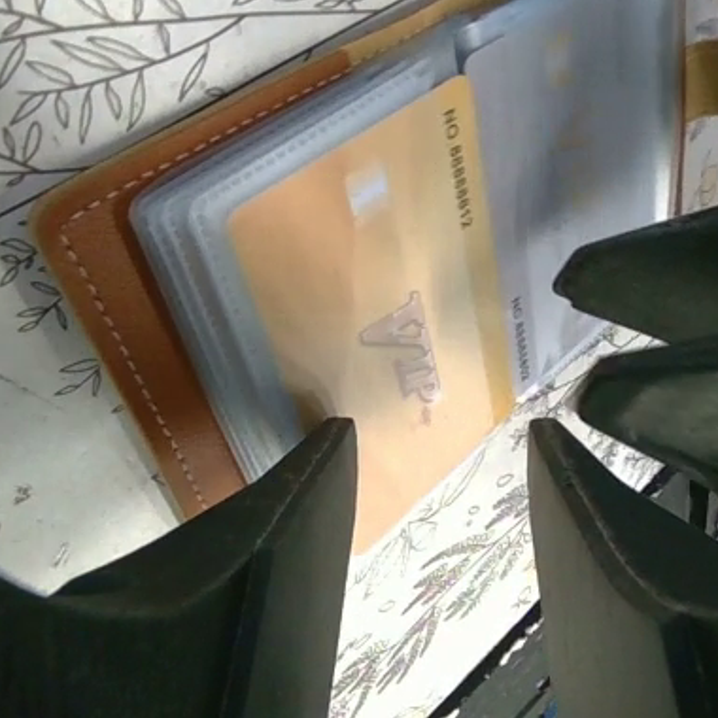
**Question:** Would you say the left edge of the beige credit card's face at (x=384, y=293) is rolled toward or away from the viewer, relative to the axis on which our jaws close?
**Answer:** toward

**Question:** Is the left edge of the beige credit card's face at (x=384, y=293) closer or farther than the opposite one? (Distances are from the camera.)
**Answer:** closer

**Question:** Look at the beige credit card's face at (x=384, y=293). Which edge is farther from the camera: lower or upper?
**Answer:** lower

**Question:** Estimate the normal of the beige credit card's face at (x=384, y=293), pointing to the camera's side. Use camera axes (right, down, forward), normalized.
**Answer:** x=0.66, y=0.37, z=-0.65

